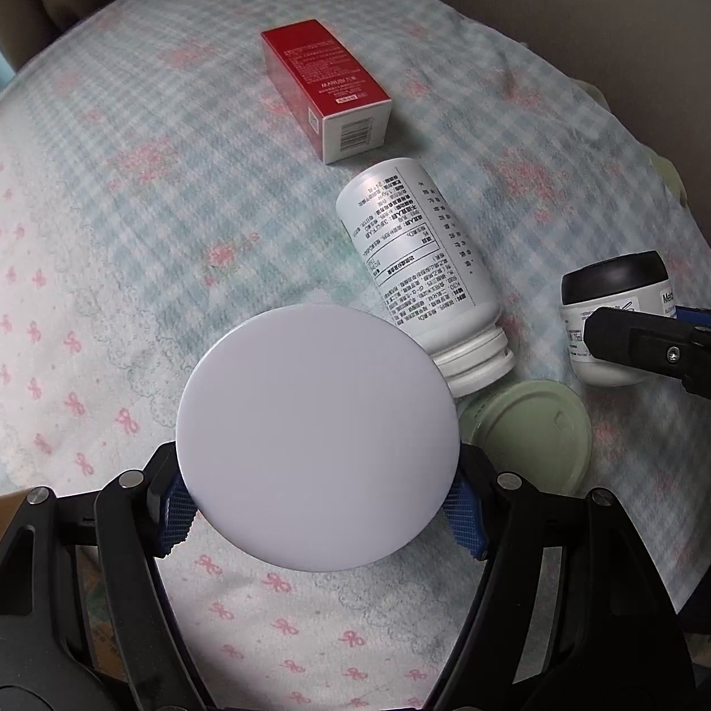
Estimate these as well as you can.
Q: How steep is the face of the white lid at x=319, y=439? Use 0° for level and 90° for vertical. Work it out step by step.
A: Normal (right, down, forward): x=0.07, y=-0.03, z=-1.00
Up: x=0.06, y=-0.07, z=-1.00
Result: 3°
